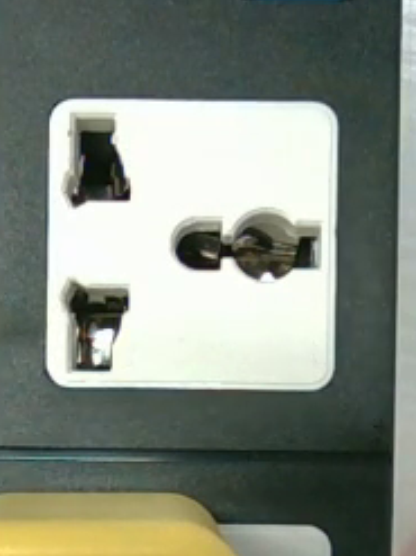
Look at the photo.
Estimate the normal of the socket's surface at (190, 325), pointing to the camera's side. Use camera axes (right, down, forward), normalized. (0.00, -0.20, -0.98)
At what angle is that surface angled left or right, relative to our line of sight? 1 degree left
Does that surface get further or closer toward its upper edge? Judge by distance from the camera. further
